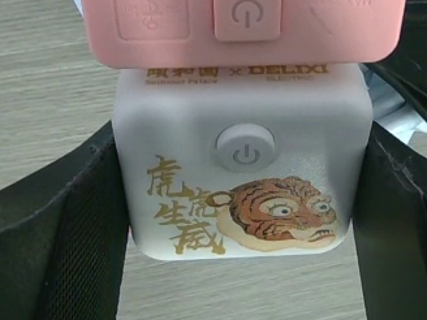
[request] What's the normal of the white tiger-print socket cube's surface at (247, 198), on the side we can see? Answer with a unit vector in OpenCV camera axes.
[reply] x=0.00, y=0.66, z=-0.75
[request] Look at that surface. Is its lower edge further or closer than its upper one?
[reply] Further
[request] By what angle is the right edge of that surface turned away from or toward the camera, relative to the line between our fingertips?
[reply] 3 degrees away
